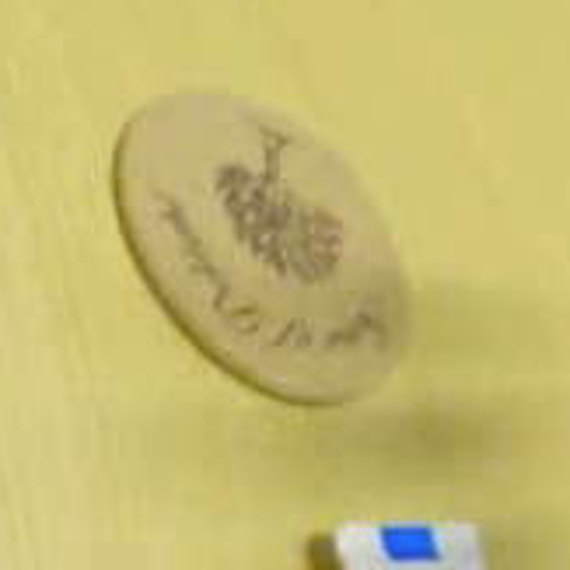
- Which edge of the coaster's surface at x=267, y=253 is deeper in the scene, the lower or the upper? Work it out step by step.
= Normal (right, down, forward): x=0.63, y=-0.45, z=-0.63
Result: The upper edge
